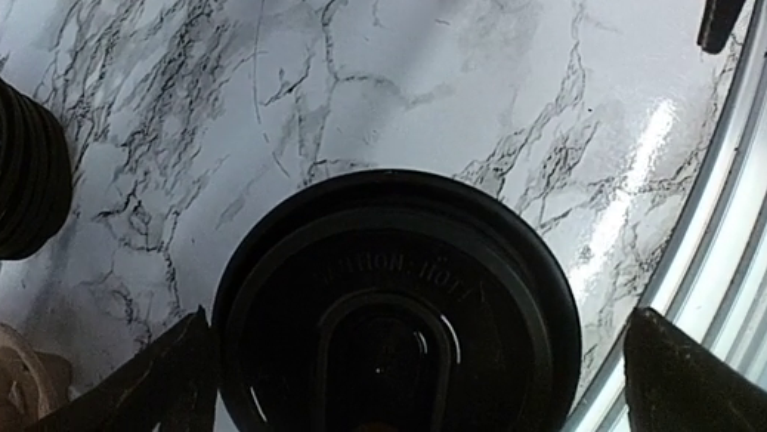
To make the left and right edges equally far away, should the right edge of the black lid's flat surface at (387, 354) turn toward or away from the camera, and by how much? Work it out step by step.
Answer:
Normal (right, down, forward): [-0.09, 0.09, -0.99]
Result: turn it away from the camera by 5 degrees
